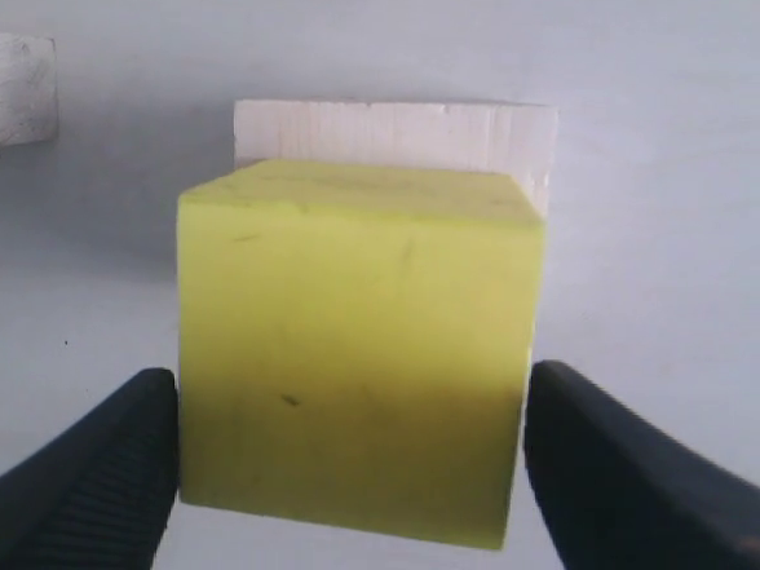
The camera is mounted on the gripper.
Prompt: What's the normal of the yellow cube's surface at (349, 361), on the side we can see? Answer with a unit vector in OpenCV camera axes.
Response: [-0.08, 0.27, -0.96]

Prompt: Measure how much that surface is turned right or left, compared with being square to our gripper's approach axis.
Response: 8 degrees left

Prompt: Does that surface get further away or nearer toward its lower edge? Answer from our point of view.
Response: Further away

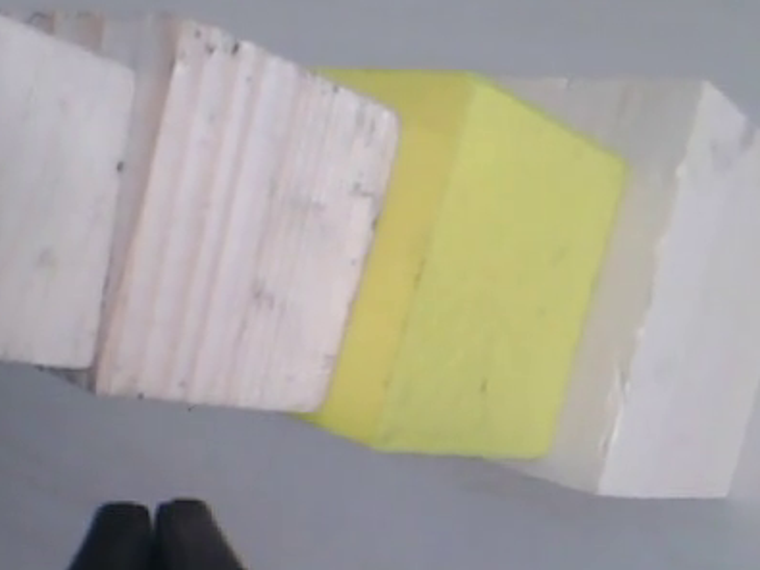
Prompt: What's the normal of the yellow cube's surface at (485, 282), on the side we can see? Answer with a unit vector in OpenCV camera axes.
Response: [0.78, 0.18, -0.60]

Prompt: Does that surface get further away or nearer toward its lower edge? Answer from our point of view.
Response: Further away

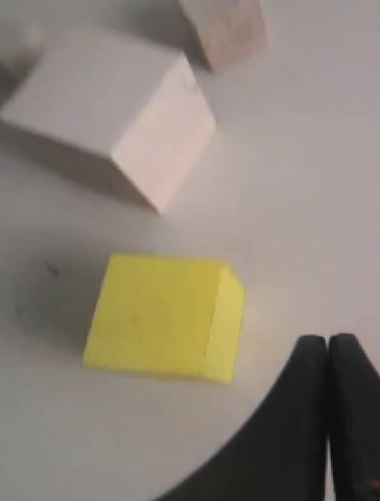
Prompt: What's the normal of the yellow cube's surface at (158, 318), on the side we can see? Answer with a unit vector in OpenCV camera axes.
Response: [-0.31, -0.39, -0.87]

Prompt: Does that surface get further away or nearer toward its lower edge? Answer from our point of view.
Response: Nearer

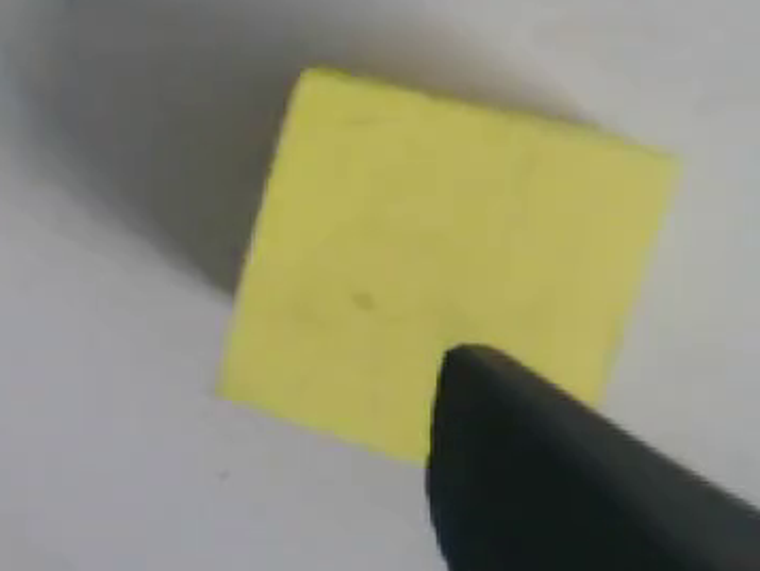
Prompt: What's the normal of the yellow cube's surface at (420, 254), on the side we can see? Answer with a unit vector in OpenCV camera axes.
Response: [-0.06, 0.20, -0.98]

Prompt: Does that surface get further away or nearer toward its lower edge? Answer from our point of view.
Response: Further away

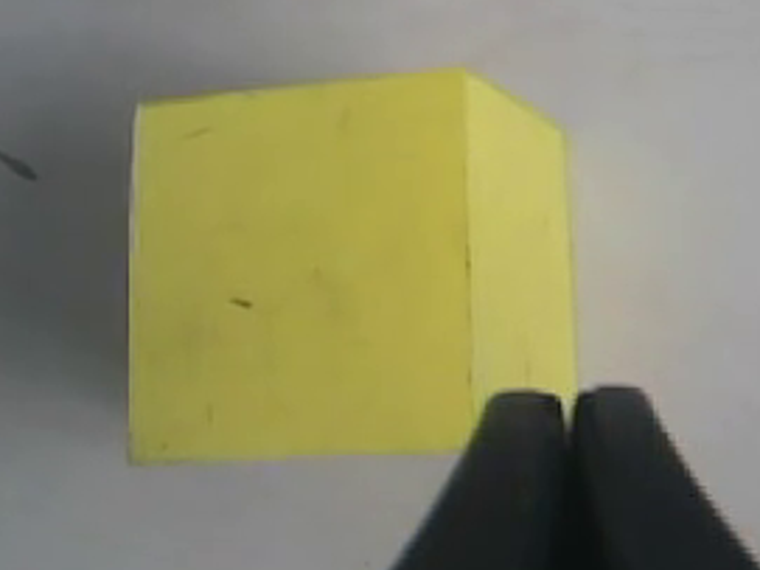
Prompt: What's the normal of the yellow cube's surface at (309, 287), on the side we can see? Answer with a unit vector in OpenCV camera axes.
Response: [-0.41, -0.08, -0.91]

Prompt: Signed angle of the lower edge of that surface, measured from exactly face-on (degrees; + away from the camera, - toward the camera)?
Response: -5

